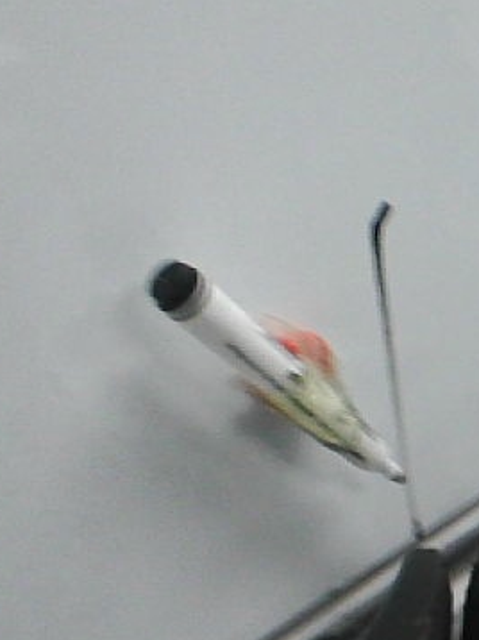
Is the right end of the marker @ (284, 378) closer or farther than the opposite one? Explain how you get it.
Ends: right (404, 482); left (157, 269)
Axis, left to right (right, down, forward): (0.58, 0.53, 0.62)
Result: Farther
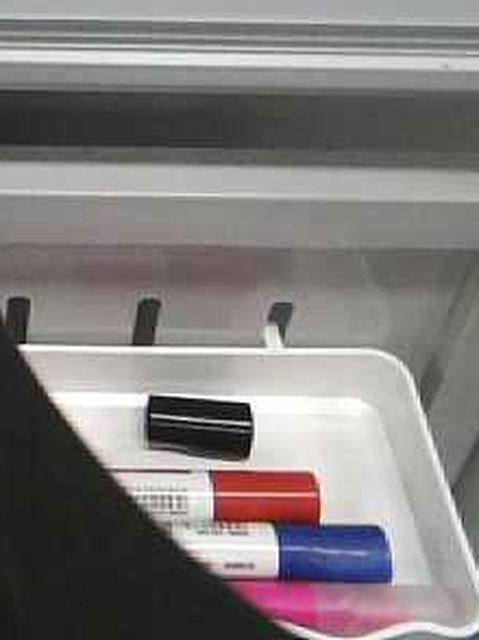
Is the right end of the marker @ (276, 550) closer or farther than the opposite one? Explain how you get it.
Ends: right (391, 556); left (167, 544)
Axis, left to right (right, down, forward): (0.99, 0.00, 0.17)
Result: Farther
